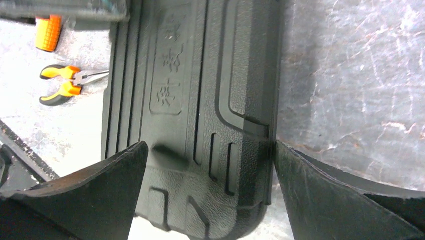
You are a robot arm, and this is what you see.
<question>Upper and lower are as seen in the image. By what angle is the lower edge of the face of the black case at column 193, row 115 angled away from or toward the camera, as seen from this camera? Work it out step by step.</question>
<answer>Normal (right, down, forward): [-0.46, -0.07, -0.89]
Result: toward by 6°</answer>
